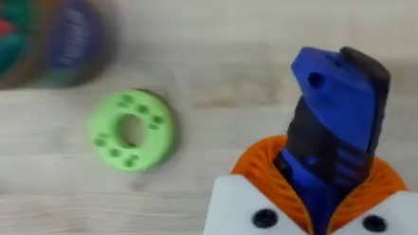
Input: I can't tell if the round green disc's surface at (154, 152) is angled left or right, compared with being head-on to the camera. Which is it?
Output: Left
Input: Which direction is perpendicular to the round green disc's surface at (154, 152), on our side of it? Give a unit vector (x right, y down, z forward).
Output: (-0.32, 0.03, -0.95)
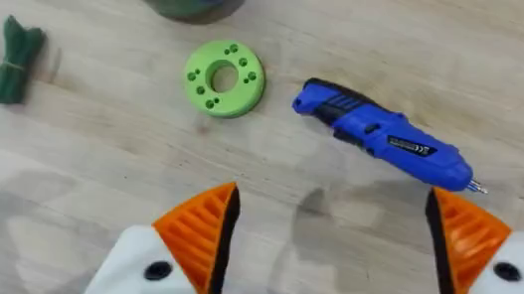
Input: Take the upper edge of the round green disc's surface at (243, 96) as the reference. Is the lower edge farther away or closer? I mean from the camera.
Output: Closer
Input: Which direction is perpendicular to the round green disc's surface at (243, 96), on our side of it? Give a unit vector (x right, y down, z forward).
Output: (-0.20, -0.12, -0.97)
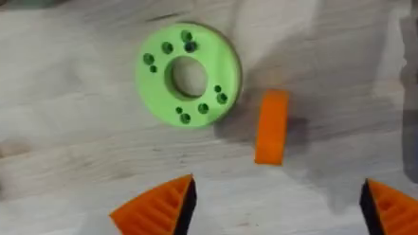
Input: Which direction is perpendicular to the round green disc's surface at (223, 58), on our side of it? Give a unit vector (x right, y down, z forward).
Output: (-0.23, 0.22, -0.95)
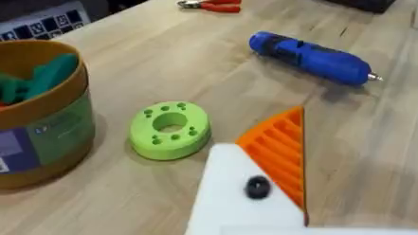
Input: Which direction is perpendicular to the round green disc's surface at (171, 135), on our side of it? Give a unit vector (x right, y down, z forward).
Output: (-0.07, -0.78, -0.62)
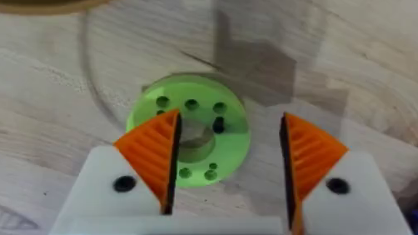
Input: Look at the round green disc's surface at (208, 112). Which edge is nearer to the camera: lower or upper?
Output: The upper edge
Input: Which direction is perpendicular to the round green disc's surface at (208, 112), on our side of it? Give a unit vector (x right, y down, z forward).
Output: (-0.01, 0.47, -0.88)
